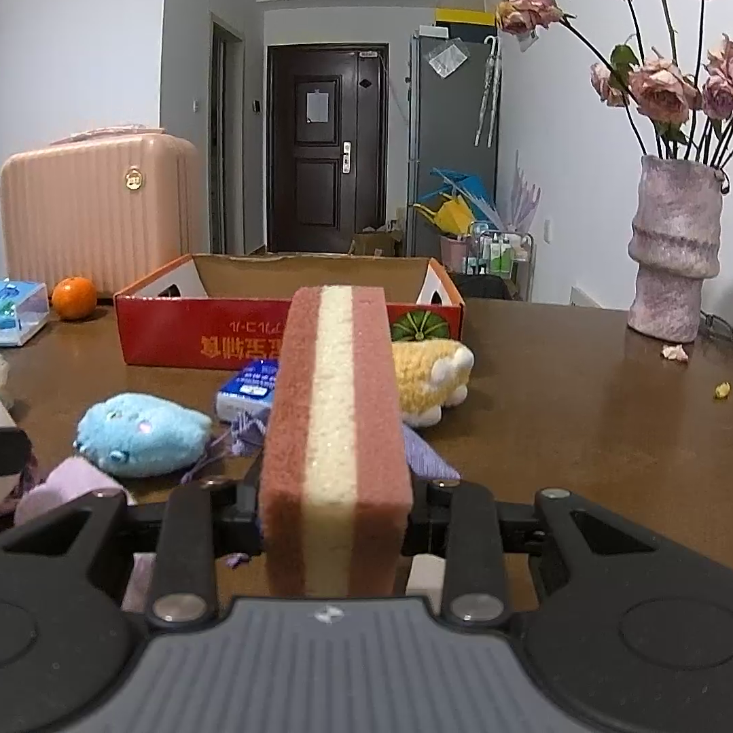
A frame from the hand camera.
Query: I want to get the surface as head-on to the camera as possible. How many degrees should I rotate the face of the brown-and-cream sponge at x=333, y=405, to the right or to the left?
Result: Turn it 2 degrees to the left
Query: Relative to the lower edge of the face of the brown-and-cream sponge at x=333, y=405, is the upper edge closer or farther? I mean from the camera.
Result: Farther
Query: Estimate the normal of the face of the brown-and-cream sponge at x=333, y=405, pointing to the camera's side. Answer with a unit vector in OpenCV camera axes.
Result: (0.06, -0.82, -0.57)
